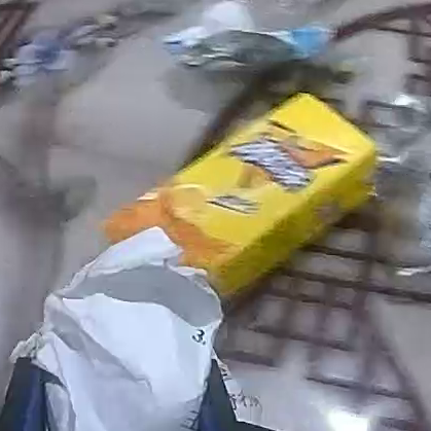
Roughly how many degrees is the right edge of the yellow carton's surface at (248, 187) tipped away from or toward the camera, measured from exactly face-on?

Toward by 8 degrees

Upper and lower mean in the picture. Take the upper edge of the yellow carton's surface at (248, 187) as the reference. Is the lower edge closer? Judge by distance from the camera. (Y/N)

Y

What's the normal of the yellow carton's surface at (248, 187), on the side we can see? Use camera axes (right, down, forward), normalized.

(-0.15, -0.56, -0.82)

